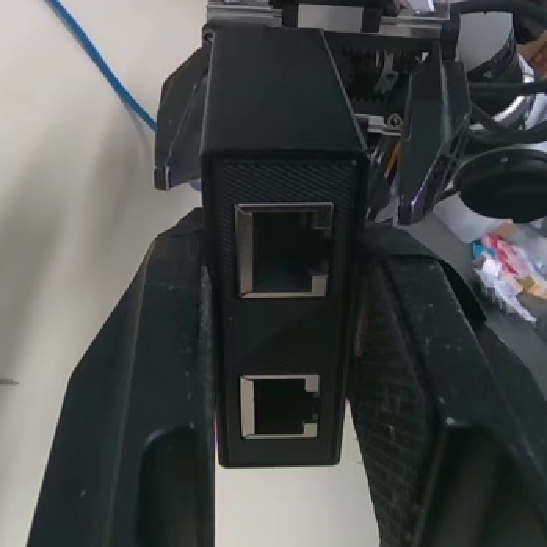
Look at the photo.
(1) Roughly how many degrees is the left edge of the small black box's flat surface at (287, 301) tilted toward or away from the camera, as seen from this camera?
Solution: 2° toward
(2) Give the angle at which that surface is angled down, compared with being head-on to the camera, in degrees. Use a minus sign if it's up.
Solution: 34
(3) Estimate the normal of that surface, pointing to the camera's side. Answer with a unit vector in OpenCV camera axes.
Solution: (0.01, 0.52, -0.85)
